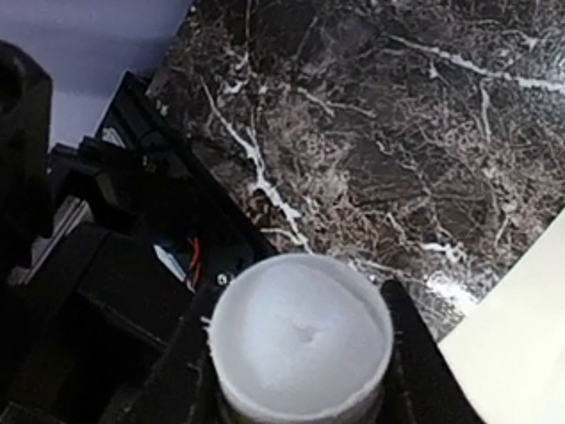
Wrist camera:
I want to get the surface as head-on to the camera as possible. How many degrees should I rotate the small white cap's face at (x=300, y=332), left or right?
turn it right by 4 deg

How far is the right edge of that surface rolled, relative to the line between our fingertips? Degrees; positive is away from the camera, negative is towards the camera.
-3

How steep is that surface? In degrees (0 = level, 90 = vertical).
40 deg

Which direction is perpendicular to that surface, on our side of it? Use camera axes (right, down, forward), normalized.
x=-0.09, y=-0.29, z=-0.95

